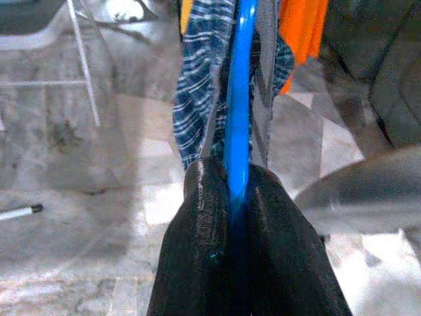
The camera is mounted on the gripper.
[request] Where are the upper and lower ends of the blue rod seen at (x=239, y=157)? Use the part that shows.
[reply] (x=237, y=0) and (x=239, y=315)
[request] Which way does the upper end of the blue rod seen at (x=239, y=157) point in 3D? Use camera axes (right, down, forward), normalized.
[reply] (0.05, -0.85, 0.53)
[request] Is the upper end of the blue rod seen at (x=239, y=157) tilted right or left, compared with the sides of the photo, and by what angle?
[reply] 0 deg
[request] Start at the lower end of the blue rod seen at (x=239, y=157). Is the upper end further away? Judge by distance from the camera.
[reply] Yep
